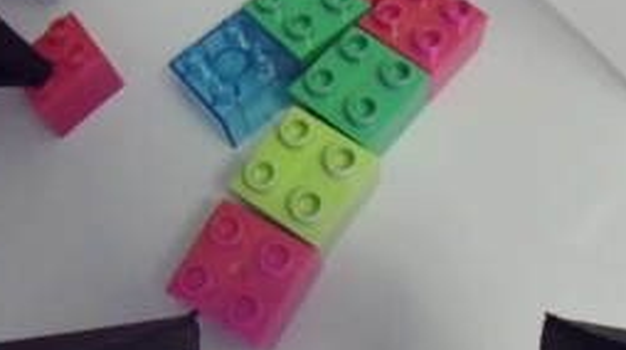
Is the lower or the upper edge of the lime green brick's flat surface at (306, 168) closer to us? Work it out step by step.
Normal (right, down, forward): (-0.10, -0.37, -0.92)
Result: The lower edge
